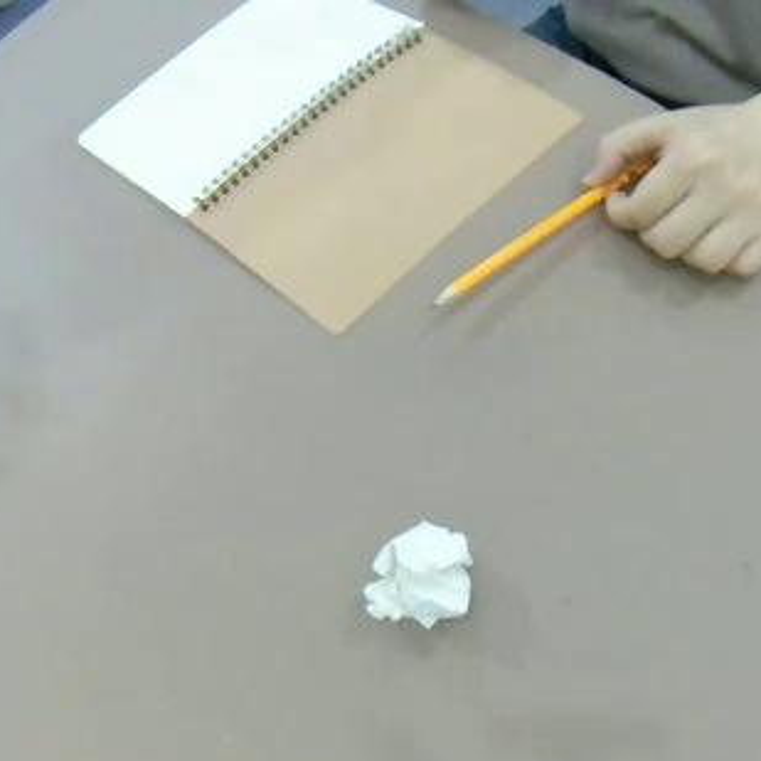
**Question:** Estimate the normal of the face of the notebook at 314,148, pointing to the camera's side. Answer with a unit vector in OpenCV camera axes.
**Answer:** x=-0.19, y=-0.44, z=-0.88

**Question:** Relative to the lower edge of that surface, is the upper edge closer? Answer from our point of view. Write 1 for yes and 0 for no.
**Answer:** 0

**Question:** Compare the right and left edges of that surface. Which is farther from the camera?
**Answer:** left

